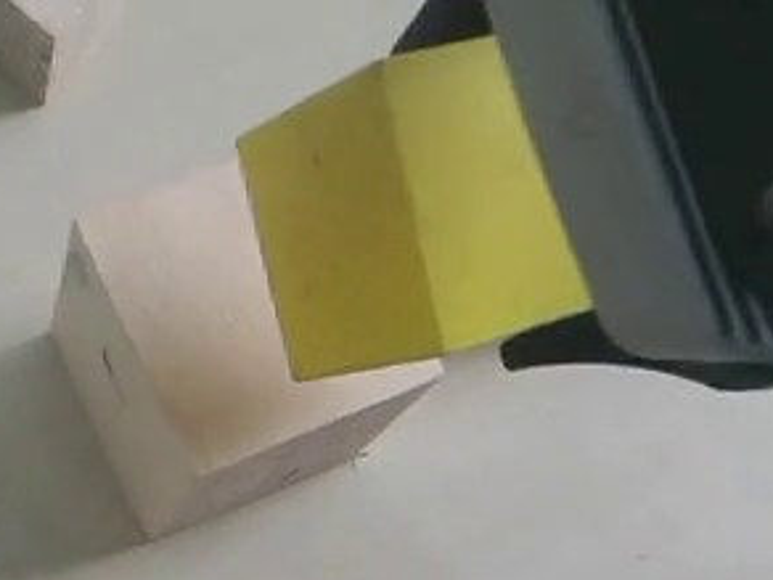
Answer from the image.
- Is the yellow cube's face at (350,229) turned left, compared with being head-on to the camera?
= yes
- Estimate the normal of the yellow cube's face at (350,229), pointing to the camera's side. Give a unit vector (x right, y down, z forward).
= x=-0.73, y=0.31, z=-0.60
